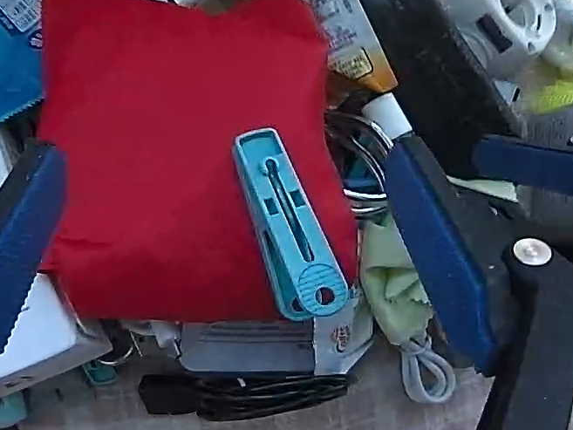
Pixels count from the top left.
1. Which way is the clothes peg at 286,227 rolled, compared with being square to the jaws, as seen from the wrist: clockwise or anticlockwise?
Anticlockwise
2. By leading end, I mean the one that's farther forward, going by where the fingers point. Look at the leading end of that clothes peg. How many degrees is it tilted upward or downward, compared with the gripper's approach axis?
Upward by 45 degrees
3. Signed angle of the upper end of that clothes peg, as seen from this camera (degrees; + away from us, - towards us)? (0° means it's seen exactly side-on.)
3
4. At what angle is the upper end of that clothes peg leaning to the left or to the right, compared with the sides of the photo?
To the left by 20 degrees
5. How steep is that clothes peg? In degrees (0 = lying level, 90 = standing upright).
7 degrees
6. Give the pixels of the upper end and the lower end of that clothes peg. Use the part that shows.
251,130 and 322,322
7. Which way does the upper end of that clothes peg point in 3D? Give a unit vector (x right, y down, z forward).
[-0.34, -0.94, 0.08]
